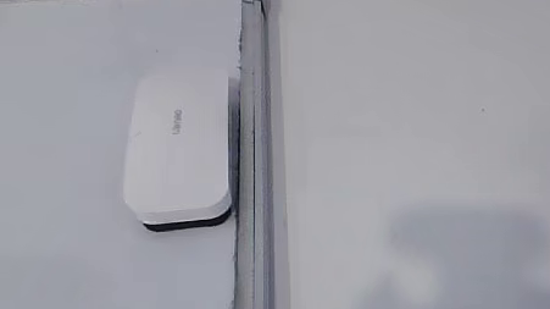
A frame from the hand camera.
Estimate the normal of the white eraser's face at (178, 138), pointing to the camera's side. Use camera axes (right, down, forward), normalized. x=-0.15, y=-0.72, z=-0.68
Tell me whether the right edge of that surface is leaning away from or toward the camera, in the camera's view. toward the camera
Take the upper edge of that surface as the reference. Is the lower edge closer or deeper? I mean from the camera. closer
